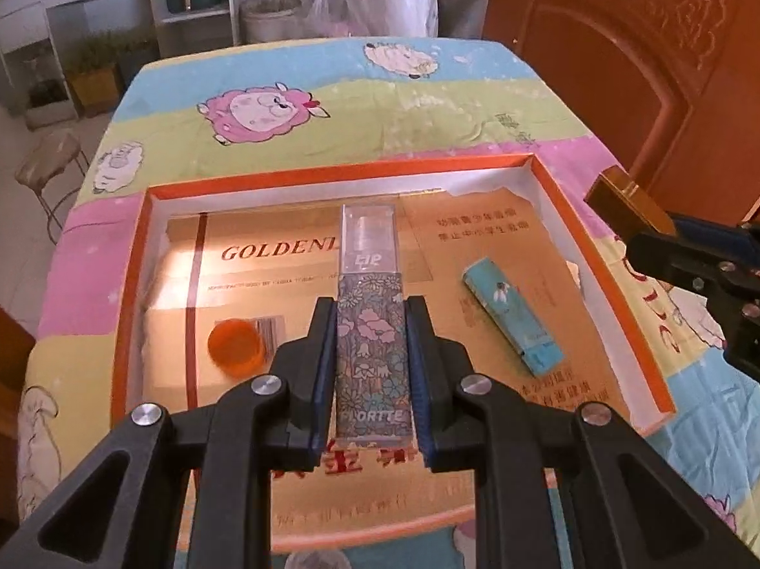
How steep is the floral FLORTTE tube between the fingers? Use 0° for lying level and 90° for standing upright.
4 degrees
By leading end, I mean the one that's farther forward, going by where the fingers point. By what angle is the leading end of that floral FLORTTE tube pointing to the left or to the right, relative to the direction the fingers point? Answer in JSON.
{"direction": "left", "degrees": 2}
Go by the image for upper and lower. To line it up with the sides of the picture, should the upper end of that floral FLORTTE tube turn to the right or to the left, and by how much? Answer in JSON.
{"turn": "right", "degrees": 2}
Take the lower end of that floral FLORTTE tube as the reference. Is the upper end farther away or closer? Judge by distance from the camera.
farther away
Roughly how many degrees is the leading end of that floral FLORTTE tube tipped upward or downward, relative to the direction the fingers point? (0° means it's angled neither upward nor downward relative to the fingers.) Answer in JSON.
{"direction": "up", "degrees": 35}
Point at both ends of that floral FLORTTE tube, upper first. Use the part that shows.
(367, 205) and (374, 447)
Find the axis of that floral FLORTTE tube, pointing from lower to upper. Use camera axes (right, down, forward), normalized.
(-0.04, -0.88, 0.48)
